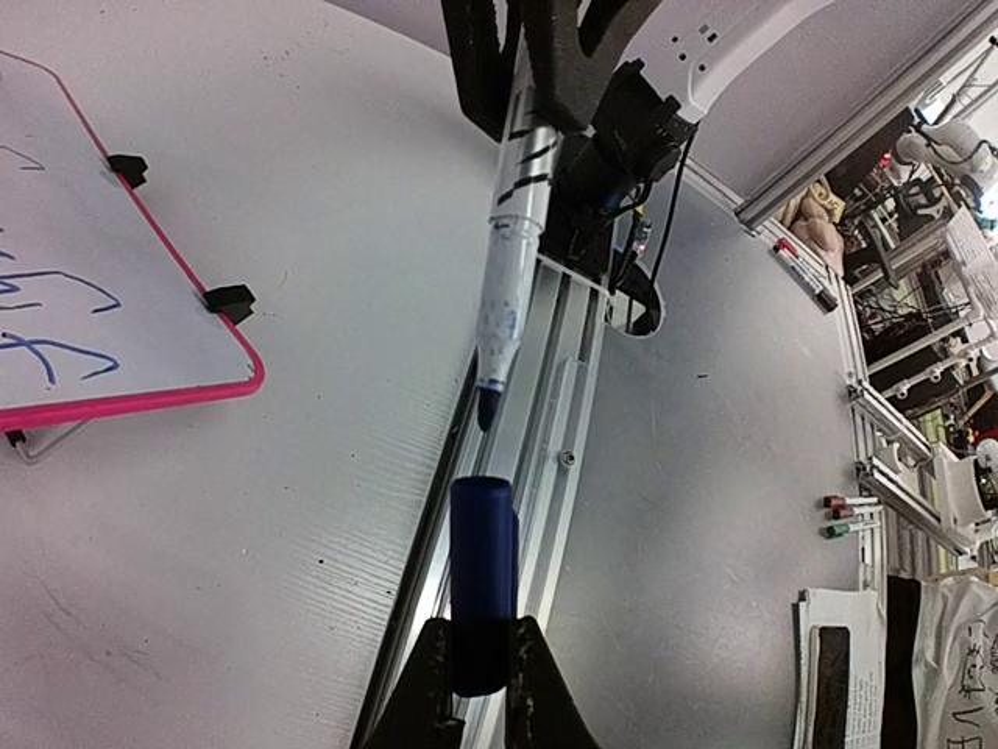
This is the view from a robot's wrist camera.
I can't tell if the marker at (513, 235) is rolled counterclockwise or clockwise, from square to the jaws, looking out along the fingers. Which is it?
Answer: CW.
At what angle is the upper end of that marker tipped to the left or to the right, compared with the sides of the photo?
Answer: Right by 7 degrees.
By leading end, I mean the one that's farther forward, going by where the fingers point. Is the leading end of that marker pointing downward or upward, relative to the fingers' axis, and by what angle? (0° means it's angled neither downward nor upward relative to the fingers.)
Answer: Up by 65 degrees.
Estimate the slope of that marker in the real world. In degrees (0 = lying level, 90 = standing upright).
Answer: 28 degrees.
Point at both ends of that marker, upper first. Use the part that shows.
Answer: (538, 40) and (487, 430)
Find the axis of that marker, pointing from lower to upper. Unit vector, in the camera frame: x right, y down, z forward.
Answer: (0.13, -0.99, -0.03)
